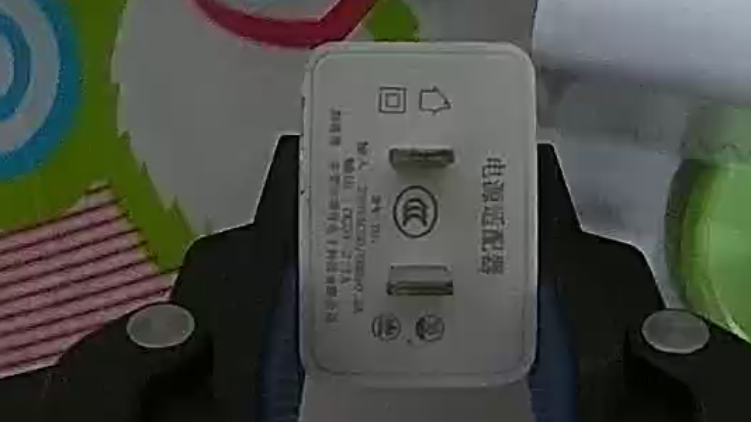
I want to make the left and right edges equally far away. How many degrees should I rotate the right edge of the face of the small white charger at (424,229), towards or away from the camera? turn it away from the camera by 1 degree
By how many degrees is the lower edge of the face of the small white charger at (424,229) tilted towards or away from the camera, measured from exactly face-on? away from the camera by 6 degrees
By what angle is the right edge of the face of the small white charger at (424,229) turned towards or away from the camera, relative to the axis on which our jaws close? towards the camera by 3 degrees
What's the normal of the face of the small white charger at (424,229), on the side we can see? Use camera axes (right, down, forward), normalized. [-0.07, 0.08, -0.99]
